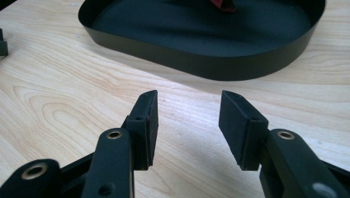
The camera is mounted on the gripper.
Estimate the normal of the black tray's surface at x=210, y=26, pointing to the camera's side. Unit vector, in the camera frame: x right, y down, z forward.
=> (-0.23, -0.55, -0.80)
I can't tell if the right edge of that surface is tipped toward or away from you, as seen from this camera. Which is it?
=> toward
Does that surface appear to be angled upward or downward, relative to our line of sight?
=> up
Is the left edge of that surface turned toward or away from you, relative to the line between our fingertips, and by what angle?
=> 14° away
